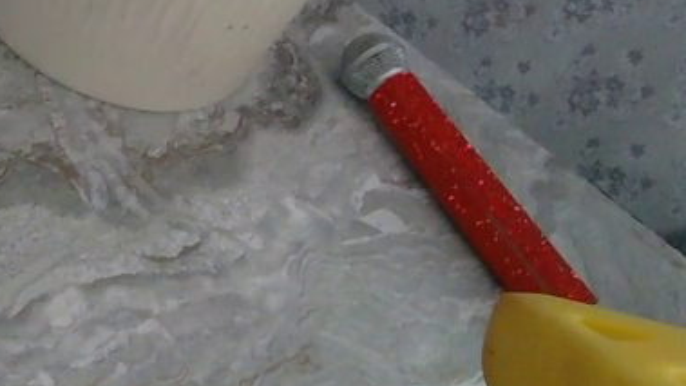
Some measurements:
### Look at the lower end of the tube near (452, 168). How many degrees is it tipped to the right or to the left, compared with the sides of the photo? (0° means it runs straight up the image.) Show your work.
Ends: lower (570, 317); upper (351, 41)
Result: Right by 38°

